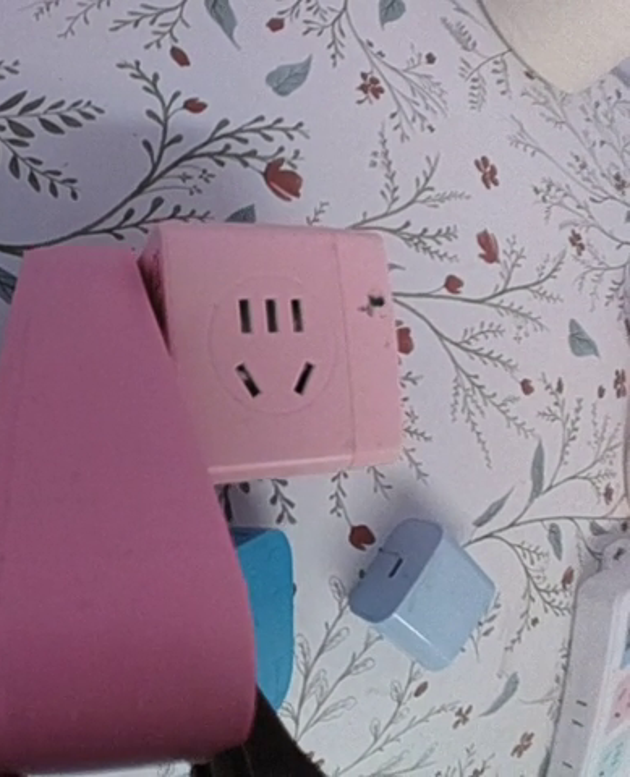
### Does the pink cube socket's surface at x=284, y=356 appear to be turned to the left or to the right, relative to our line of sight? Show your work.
Normal (right, down, forward): x=0.45, y=-0.06, z=-0.89
Result: right

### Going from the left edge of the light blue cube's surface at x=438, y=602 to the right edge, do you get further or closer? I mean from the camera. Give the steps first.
Normal (right, down, forward): x=0.48, y=-0.06, z=-0.87
Result: further

